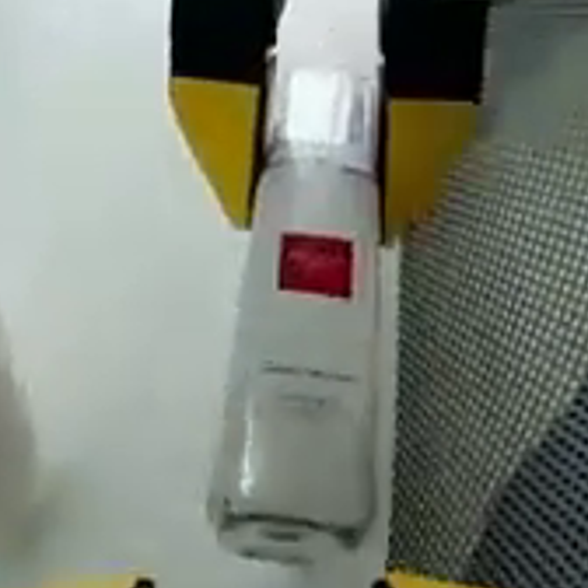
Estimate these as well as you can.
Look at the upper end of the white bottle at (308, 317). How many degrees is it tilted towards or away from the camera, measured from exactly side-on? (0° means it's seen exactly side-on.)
Away by 38°.

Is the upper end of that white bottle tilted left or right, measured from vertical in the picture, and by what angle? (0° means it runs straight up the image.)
Right by 4°.

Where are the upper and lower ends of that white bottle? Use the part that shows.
(322, 71) and (289, 561)

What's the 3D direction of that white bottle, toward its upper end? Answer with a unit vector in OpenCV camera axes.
x=0.06, y=-0.81, z=0.58

